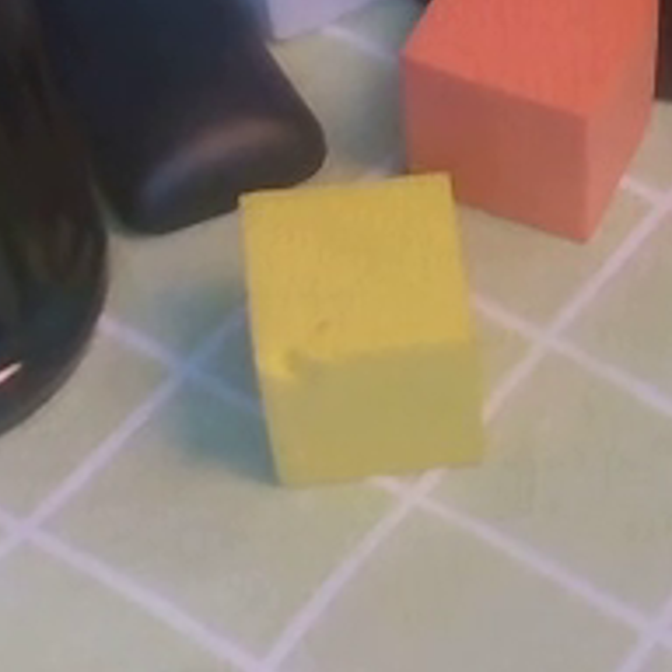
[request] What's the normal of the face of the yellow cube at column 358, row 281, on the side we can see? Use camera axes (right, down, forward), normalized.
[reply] x=-0.09, y=-0.56, z=-0.82
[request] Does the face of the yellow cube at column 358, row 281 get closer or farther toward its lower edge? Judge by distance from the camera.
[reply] Closer.
